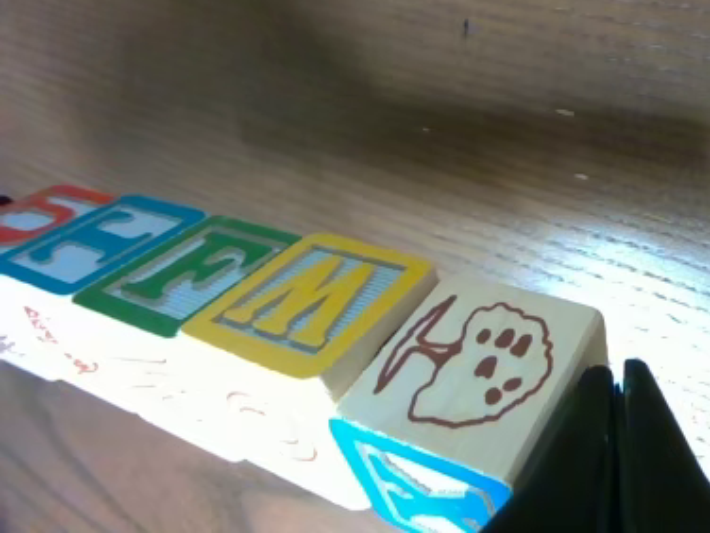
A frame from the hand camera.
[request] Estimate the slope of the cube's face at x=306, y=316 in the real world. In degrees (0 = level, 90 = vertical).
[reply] 66 degrees.
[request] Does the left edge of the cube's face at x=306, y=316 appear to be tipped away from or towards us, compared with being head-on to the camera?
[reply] Away.
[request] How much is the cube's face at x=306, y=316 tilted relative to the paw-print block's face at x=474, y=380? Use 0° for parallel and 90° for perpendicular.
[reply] 5 degrees.
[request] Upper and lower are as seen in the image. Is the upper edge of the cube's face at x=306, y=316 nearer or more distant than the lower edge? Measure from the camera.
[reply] More distant.
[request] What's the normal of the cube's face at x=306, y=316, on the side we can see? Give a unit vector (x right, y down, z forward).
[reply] [-0.28, -0.80, -0.53]
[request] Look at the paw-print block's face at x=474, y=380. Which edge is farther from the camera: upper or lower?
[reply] Upper.
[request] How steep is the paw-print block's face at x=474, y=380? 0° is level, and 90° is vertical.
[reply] 62 degrees.
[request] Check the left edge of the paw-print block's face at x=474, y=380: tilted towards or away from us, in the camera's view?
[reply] Away.
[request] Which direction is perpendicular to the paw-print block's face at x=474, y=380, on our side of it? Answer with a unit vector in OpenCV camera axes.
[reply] [-0.31, -0.75, -0.59]
